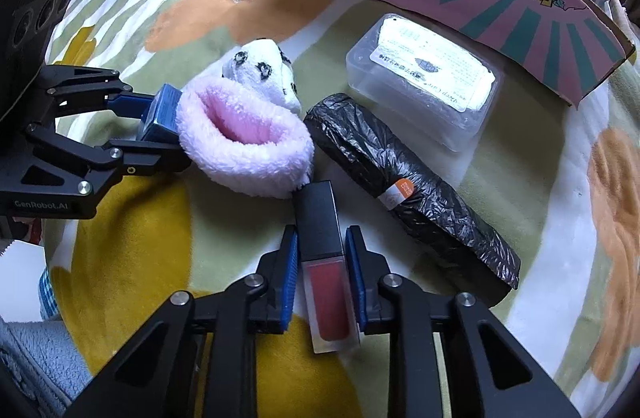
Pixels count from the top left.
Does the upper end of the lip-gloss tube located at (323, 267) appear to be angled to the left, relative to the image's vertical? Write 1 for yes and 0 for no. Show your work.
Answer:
Ends: upper (310, 183); lower (337, 350)
Result: 1
